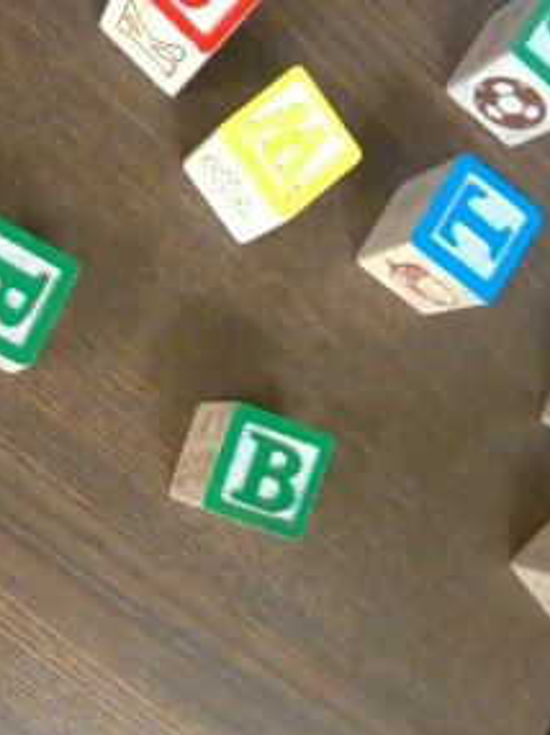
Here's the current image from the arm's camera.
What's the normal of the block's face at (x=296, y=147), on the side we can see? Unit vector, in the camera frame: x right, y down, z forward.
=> x=0.37, y=-0.01, z=-0.93
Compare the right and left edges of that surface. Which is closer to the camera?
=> left
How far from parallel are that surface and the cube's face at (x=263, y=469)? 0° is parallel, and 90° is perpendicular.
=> 3°
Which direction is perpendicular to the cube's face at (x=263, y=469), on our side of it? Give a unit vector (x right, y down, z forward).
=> x=0.37, y=-0.05, z=-0.93
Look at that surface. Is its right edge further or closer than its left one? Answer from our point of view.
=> further
